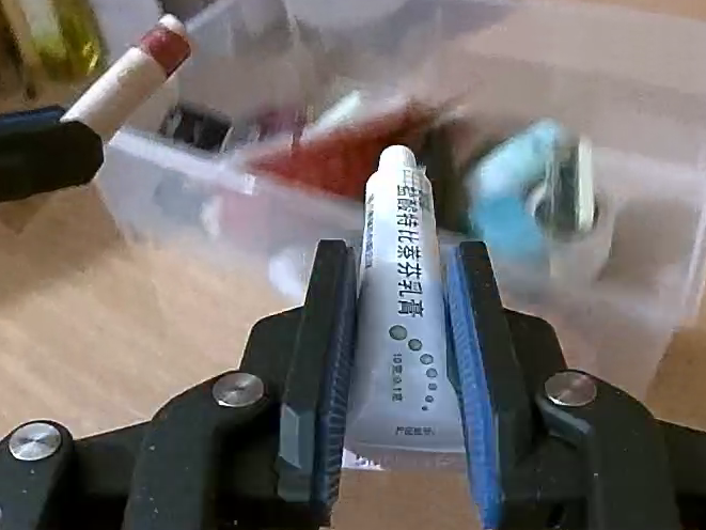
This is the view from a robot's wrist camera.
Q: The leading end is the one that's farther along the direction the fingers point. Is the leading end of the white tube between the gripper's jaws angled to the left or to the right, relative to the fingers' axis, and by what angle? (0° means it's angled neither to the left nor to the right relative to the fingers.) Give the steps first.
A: Ends: upper column 397, row 146; lower column 404, row 468
Axis, lower to upper (right, down, forward): (0.04, -0.70, 0.72)
Fingers: (0.06, -0.49, 0.87)
Result: 0 degrees.
